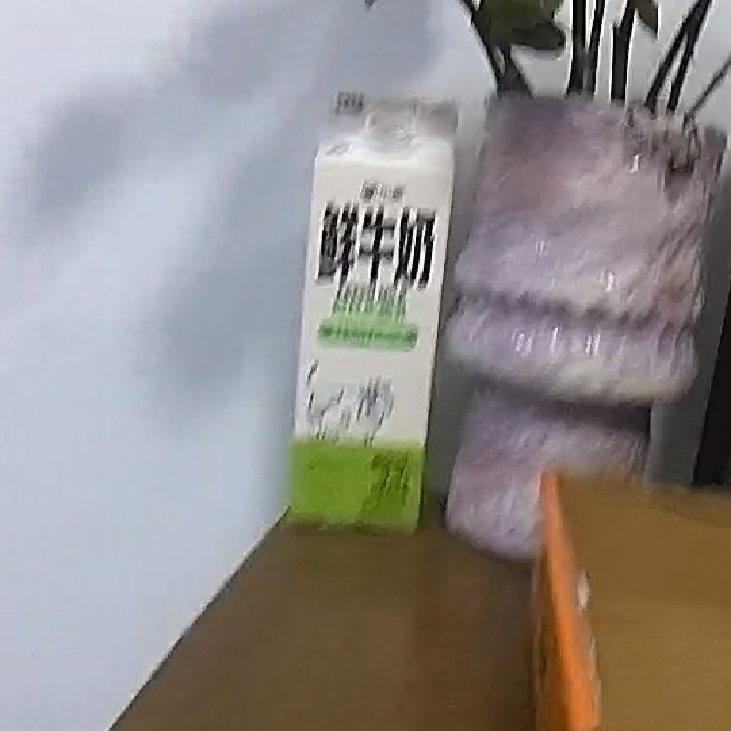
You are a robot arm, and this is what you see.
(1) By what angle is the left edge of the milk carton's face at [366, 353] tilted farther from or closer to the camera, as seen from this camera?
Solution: farther from the camera by 3 degrees
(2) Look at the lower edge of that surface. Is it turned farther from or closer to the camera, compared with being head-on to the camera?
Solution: farther from the camera
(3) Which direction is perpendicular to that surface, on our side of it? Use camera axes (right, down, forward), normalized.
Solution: (-0.04, 0.21, -0.98)
